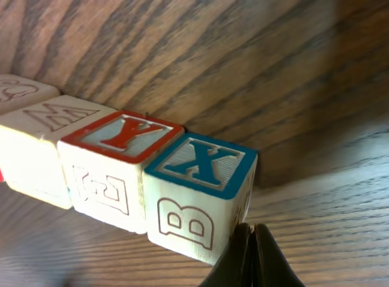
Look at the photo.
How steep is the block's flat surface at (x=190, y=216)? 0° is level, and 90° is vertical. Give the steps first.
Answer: Normal (right, down, forward): (-0.43, 0.37, -0.82)
Up: (-0.47, 0.54, -0.70)
Result: 12 degrees
